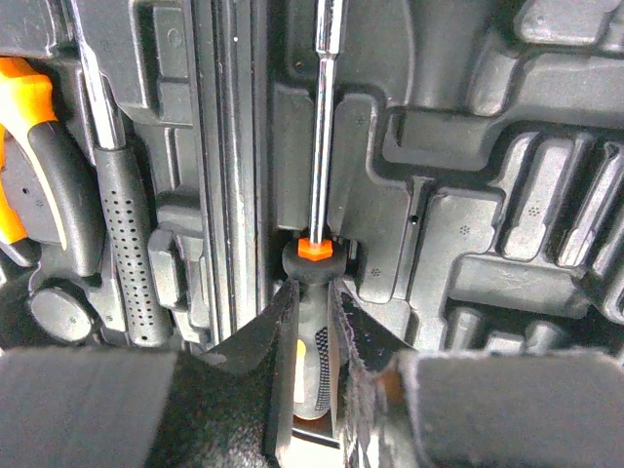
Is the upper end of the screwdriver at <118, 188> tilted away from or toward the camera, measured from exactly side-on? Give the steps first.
Ends: upper <80, 0>; lower <151, 348>
Axis, lower to upper (right, down, forward): x=0.07, y=-0.87, z=-0.50
Result: Toward
